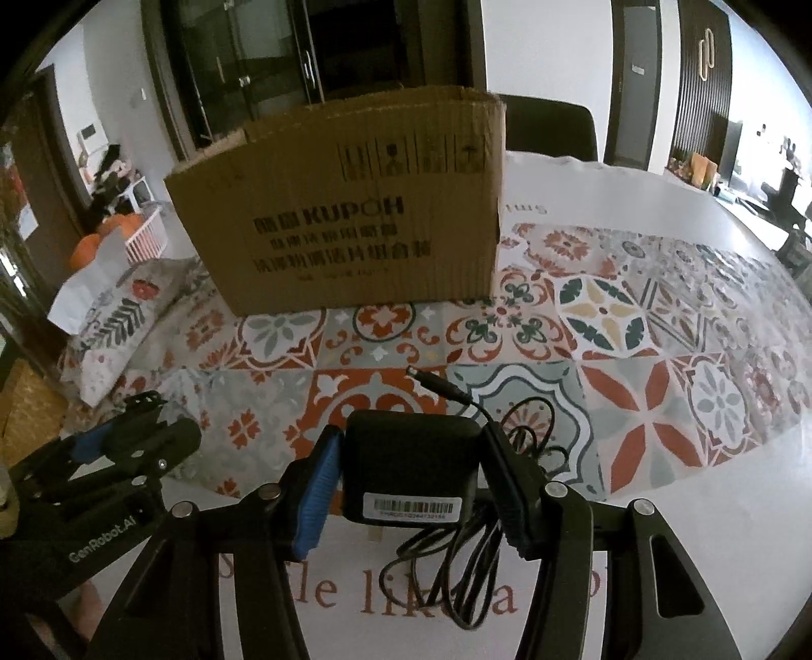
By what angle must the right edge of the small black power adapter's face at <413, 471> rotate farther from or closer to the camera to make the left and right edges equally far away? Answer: turn it farther from the camera by 2°
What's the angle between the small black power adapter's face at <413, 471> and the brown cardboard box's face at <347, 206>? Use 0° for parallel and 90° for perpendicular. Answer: 67°
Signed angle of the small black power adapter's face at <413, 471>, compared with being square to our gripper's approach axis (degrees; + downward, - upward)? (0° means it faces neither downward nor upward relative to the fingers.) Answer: -28
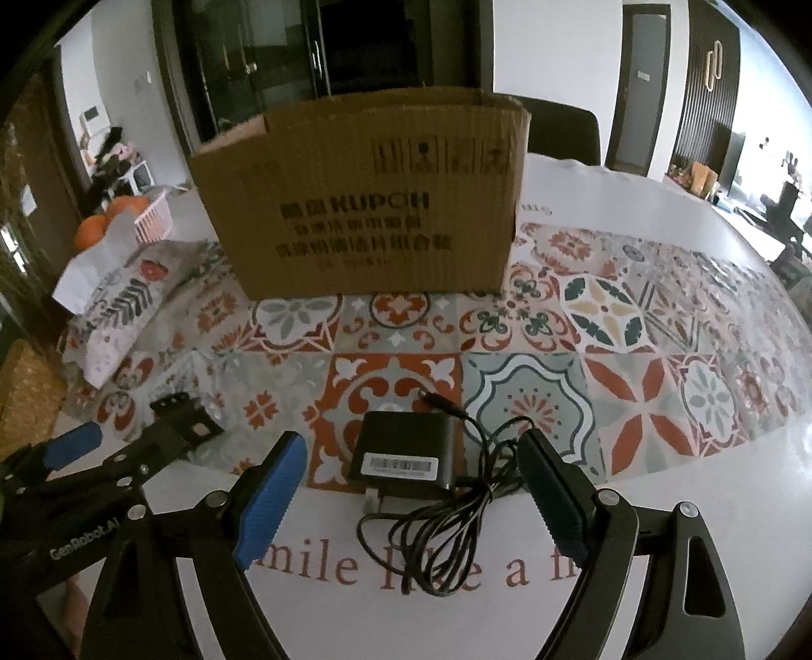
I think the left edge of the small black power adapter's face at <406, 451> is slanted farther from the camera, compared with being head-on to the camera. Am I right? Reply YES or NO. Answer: YES
